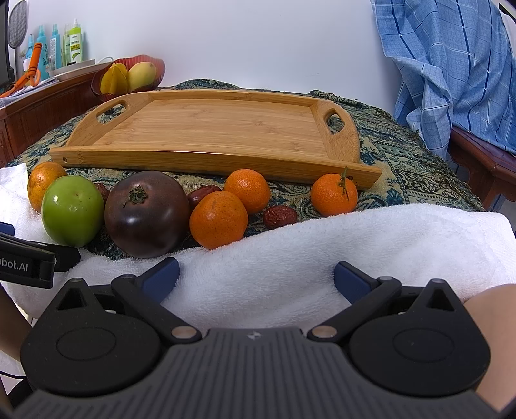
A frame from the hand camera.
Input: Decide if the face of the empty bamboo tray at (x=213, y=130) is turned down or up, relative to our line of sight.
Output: Up
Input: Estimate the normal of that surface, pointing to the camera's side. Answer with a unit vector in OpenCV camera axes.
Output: x=0.06, y=-0.76, z=-0.64
